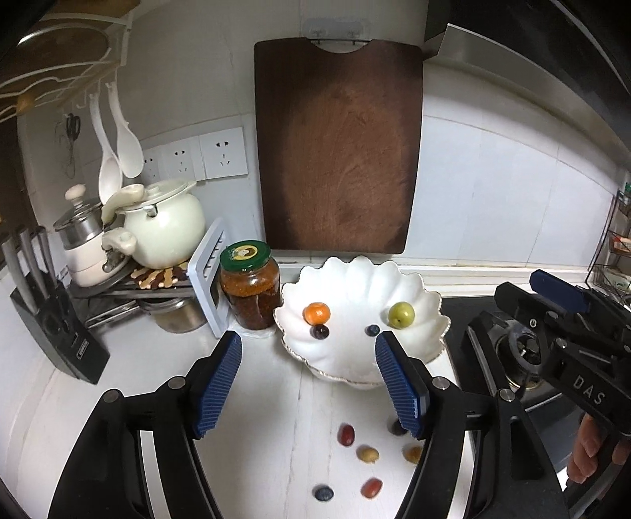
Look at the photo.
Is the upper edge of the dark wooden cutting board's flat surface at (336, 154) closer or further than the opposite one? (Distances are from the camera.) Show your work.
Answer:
Normal (right, down, forward): (-0.06, 0.54, -0.84)
Result: Closer.
